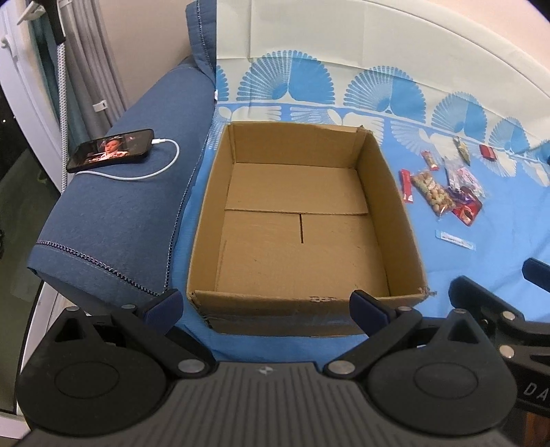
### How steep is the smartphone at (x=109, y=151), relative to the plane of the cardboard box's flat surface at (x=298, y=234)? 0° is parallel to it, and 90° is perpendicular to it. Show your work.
Ends: left (x=65, y=162); right (x=154, y=143)
Axis, right to left (right, down, forward): (-0.97, 0.10, -0.20)
Other normal: (0.02, -0.61, -0.79)
Result: 5°

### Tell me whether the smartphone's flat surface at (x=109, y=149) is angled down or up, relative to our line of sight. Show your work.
Normal (right, down, forward): (0.10, -0.60, -0.80)
Result: Up

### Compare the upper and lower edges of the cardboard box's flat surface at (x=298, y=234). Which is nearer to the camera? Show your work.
Normal (right, down, forward): (0.02, -0.61, -0.79)
Result: Lower

